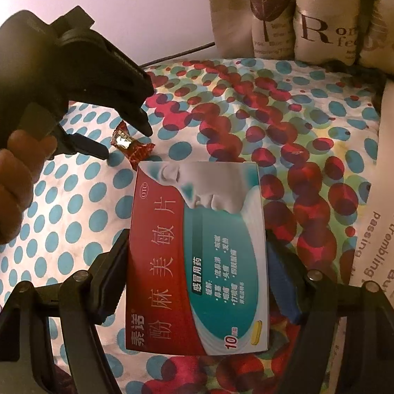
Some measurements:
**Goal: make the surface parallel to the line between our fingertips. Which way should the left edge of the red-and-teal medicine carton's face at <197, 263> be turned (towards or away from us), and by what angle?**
0 deg

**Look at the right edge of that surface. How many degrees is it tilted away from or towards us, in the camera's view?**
1 deg away from us

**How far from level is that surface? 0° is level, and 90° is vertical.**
13 deg

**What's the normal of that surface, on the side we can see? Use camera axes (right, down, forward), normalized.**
[0.01, -0.43, -0.90]

